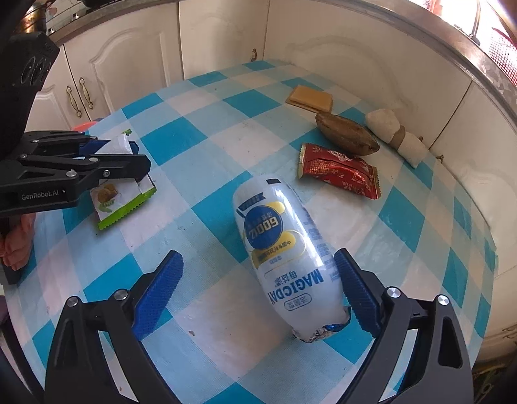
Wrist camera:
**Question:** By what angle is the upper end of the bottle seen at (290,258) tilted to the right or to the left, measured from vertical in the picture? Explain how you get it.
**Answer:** Ends: upper (252,177); lower (327,338)
Result: Left by 25°

